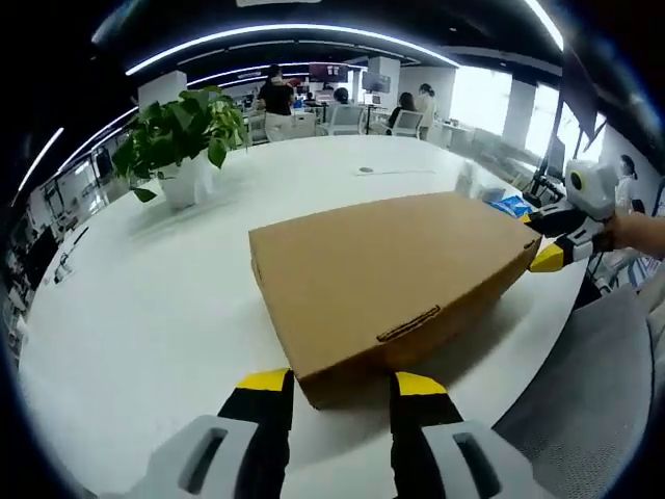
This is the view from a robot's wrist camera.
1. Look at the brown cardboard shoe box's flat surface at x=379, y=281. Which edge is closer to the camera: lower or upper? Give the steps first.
Normal (right, down, forward): [-0.04, -0.81, -0.59]
Result: Lower
